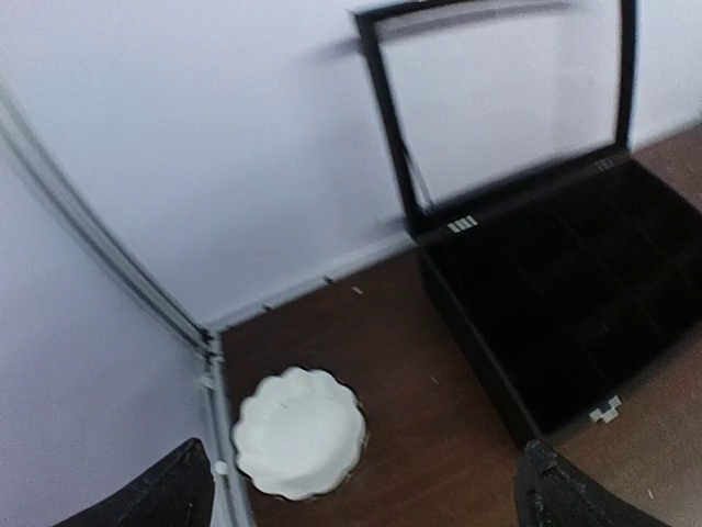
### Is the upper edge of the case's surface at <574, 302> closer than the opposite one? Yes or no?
No

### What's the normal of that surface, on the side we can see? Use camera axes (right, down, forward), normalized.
[-0.25, -0.63, -0.74]

